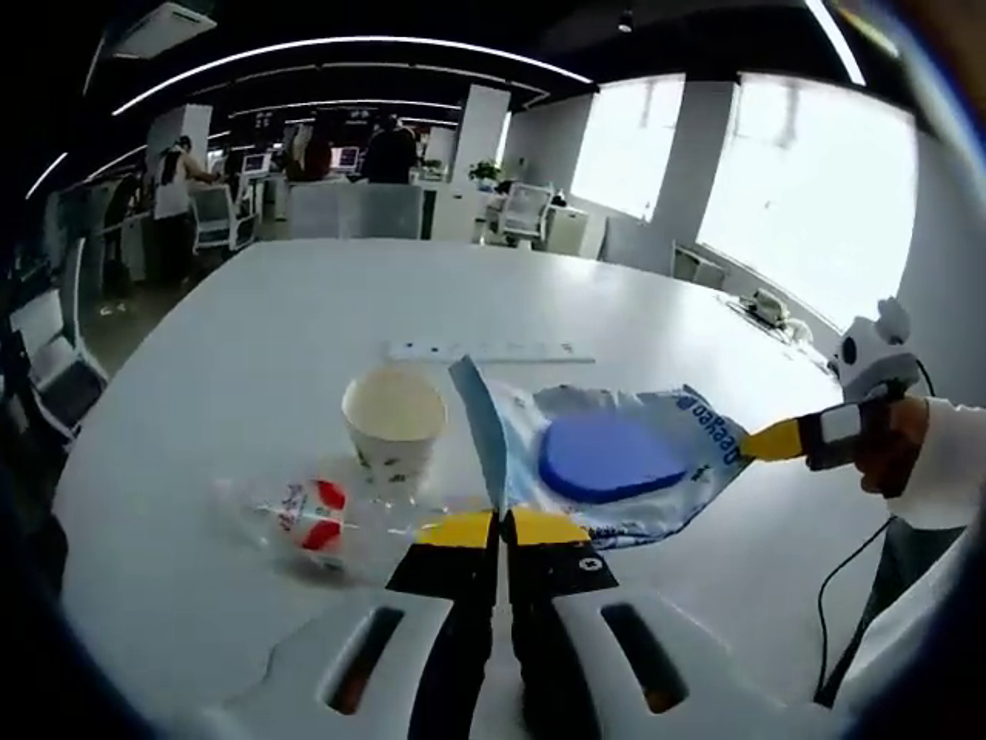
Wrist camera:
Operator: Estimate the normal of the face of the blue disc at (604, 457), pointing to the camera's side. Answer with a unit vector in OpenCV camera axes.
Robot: (0.16, -0.81, -0.56)
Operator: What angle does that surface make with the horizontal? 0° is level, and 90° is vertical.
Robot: 1 deg
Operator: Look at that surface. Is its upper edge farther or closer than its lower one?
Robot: farther
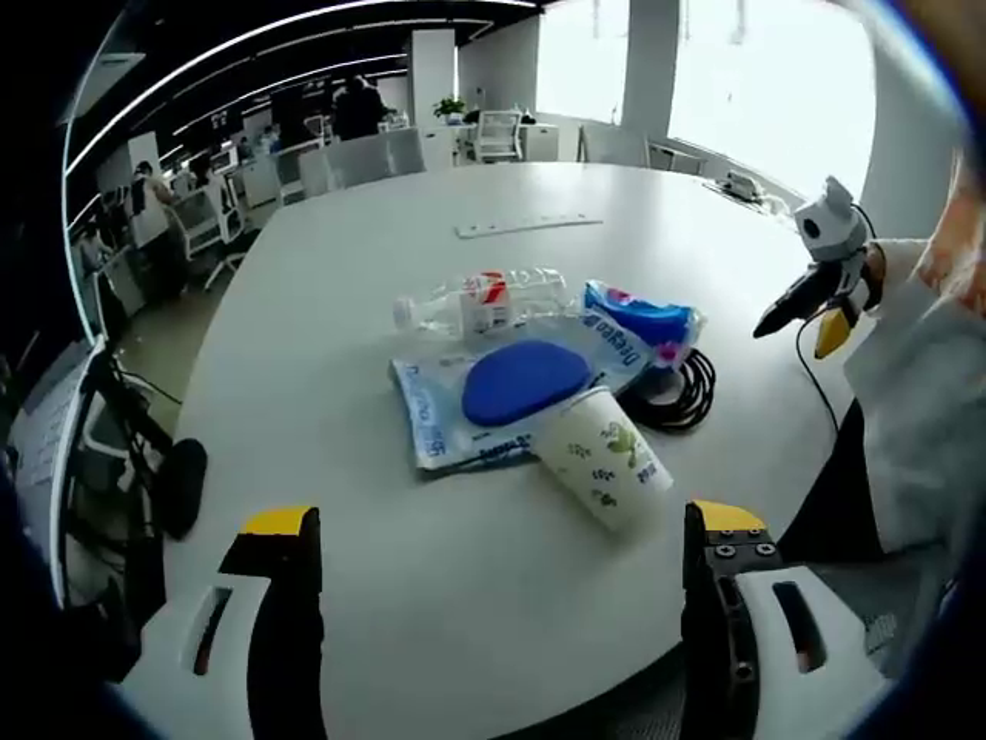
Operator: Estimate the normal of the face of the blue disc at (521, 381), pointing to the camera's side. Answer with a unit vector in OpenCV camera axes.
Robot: (-0.08, -0.66, -0.75)
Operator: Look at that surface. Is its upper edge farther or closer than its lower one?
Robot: farther
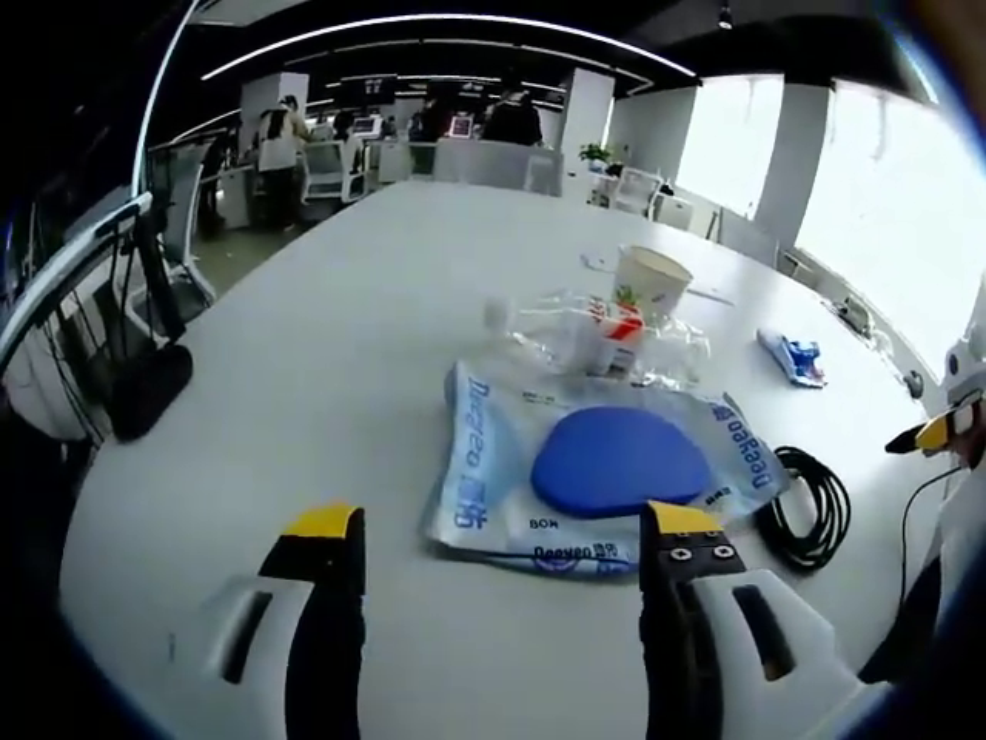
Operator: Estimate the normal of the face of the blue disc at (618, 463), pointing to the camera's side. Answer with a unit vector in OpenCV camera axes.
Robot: (0.06, -0.76, -0.65)
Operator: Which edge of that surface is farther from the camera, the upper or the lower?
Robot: the upper edge
